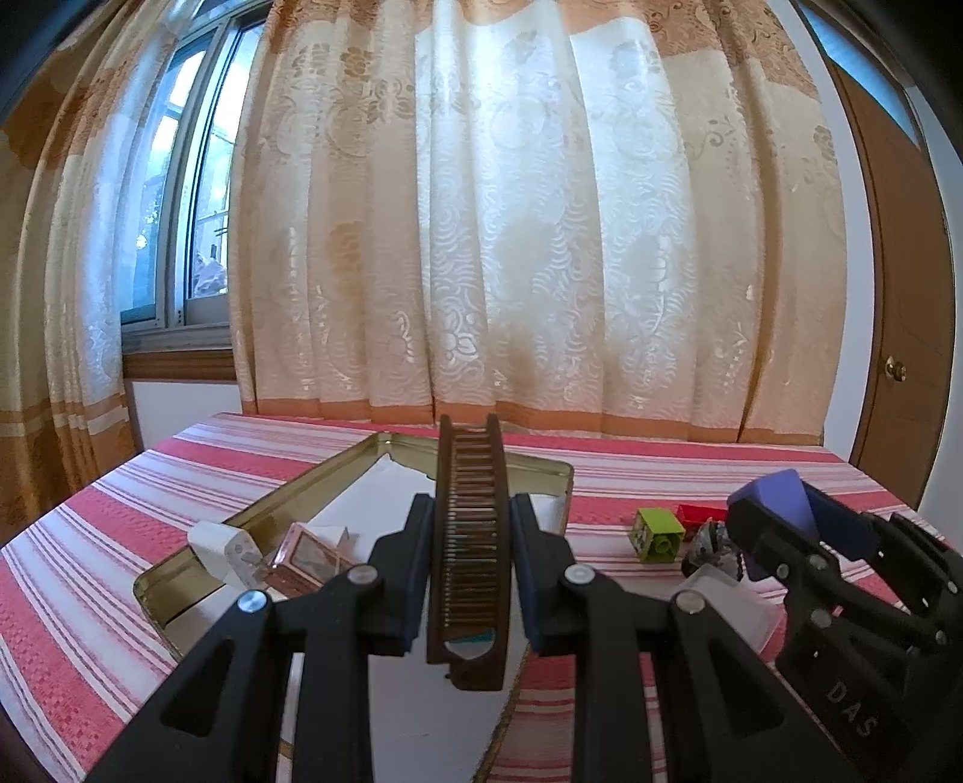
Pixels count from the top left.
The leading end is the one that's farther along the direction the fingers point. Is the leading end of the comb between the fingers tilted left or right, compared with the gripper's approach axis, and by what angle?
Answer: right by 2°
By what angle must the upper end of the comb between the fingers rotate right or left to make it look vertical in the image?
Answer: turn it left by 1°
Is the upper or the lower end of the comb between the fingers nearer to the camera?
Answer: lower
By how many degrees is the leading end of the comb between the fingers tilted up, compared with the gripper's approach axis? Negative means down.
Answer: 33
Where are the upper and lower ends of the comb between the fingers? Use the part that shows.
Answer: [474, 414] and [467, 691]
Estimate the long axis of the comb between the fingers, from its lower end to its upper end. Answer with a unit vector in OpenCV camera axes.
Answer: (0.00, -0.70, 0.71)
